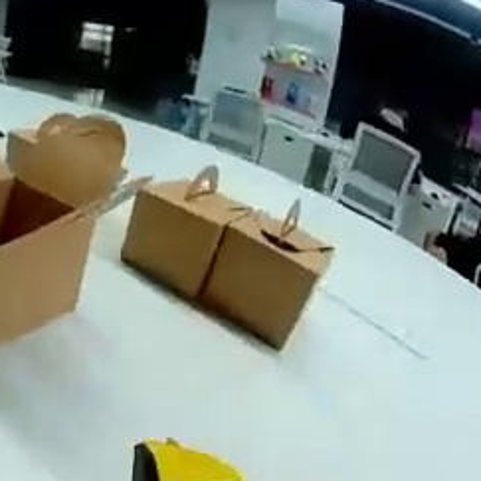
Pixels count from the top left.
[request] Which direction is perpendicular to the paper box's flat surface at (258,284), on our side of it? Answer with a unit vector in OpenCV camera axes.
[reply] (-0.34, 0.23, -0.91)
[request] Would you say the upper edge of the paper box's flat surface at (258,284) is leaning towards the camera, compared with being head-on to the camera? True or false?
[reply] True.
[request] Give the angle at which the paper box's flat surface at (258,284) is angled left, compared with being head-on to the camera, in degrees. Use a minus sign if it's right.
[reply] 19
